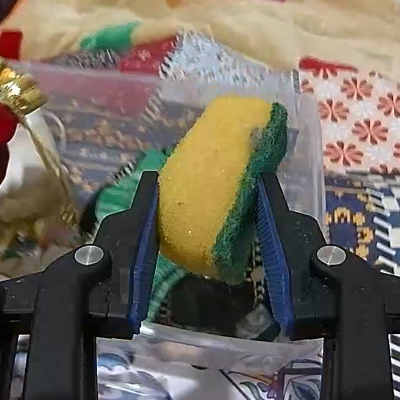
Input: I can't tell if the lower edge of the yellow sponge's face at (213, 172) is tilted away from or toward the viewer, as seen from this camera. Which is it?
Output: Toward.
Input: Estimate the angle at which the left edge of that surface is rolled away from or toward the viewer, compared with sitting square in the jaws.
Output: Away by 6 degrees.
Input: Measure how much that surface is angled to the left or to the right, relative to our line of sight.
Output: Left by 6 degrees.
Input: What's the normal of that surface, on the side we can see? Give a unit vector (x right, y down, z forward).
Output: x=-0.12, y=-0.48, z=-0.87
